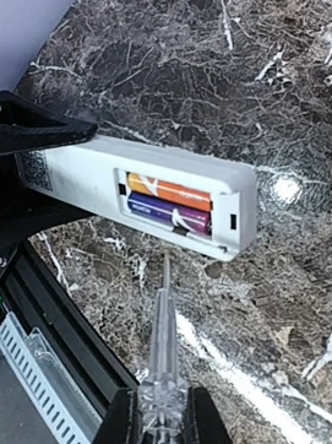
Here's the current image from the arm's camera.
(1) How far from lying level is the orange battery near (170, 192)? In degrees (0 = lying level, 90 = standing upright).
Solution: 4 deg
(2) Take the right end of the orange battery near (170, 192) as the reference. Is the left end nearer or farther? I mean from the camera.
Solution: Farther
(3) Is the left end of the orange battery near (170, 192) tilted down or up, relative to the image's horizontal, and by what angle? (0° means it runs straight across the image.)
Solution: Up by 16 deg
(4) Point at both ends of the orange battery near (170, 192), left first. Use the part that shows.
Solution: (127, 180) and (213, 204)
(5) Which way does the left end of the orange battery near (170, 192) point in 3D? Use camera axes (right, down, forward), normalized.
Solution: (-0.80, -0.27, 0.54)
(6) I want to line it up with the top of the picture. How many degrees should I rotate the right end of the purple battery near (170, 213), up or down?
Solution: Turn it up by 17 deg
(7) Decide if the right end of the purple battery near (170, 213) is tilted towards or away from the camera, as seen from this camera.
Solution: Towards the camera
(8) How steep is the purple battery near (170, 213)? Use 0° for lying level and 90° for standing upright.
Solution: 3 deg
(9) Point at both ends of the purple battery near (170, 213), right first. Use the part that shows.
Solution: (212, 226) and (128, 200)
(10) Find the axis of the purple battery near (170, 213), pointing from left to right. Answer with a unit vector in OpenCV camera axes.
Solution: (0.79, 0.26, -0.55)
